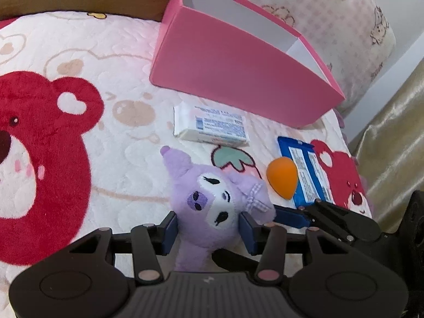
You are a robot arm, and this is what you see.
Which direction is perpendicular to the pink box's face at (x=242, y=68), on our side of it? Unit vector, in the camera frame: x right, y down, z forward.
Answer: (0.07, 0.90, -0.44)
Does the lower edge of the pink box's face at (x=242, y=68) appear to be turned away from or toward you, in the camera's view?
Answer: away
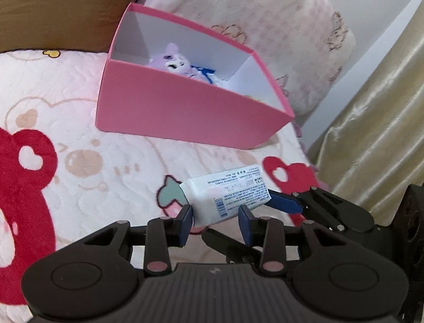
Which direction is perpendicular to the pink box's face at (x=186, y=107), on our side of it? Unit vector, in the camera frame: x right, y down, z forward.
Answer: (0.20, 0.88, -0.42)
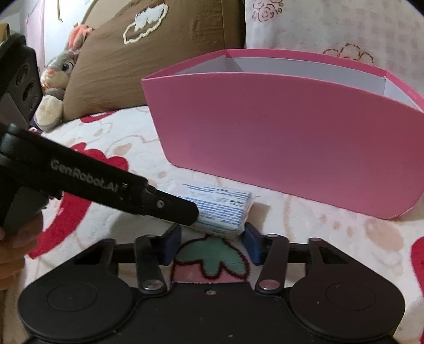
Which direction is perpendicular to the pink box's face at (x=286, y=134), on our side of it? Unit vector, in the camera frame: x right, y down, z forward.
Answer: (-0.48, 0.64, -0.61)
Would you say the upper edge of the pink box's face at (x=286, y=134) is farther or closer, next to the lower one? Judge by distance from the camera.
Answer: closer
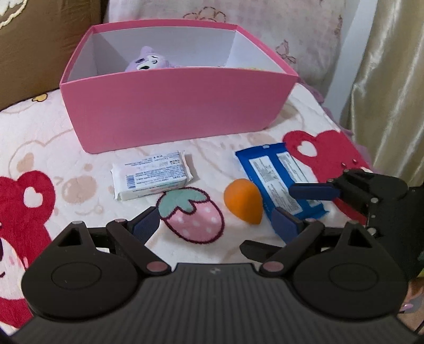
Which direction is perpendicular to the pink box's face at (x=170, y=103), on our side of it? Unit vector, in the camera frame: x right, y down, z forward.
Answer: (0.32, 0.84, -0.44)
